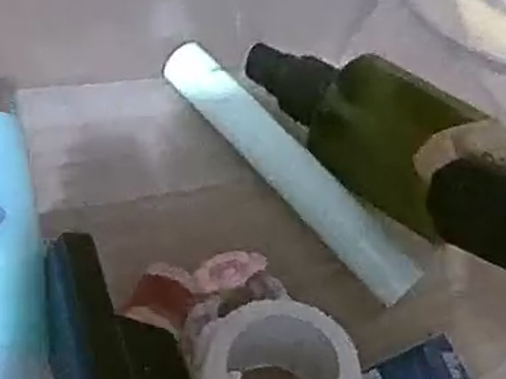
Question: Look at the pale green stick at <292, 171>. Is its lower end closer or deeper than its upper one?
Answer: closer

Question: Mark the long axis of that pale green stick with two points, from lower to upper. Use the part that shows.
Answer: <406, 291> and <173, 52>

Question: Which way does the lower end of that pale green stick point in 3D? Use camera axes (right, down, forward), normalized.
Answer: [0.66, 0.69, -0.31]

